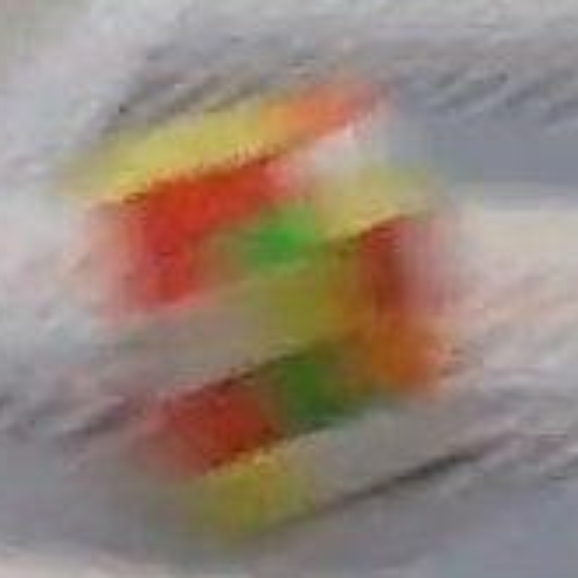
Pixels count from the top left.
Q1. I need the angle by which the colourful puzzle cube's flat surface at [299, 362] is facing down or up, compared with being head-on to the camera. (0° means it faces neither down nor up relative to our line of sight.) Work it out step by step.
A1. Normal (right, down, forward): x=0.27, y=0.46, z=-0.85
Result: Down by 30 degrees

